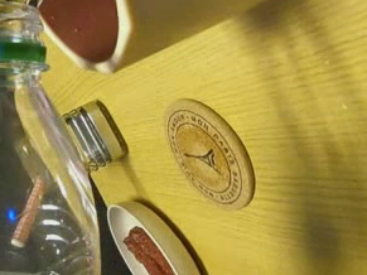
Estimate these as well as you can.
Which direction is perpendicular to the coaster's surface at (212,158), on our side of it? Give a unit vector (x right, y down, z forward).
(-0.76, 0.47, -0.44)

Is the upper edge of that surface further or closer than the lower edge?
closer

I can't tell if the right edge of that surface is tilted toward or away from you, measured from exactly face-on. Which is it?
toward

